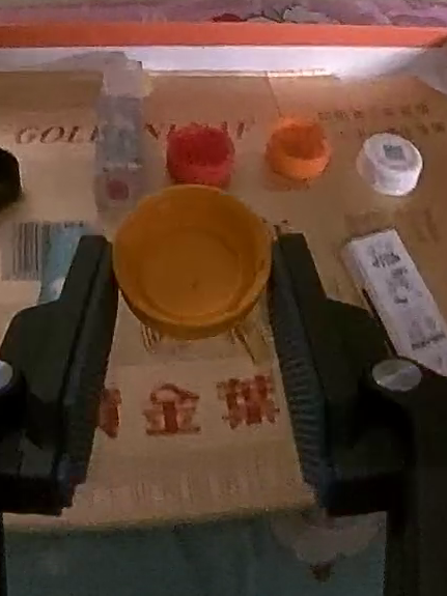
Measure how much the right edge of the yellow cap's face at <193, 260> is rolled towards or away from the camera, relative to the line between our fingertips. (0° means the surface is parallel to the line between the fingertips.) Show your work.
Normal (right, down, forward): (-0.02, -0.03, -1.00)
Line between the fingertips: (1.00, -0.01, 0.06)
Result: 4° towards.
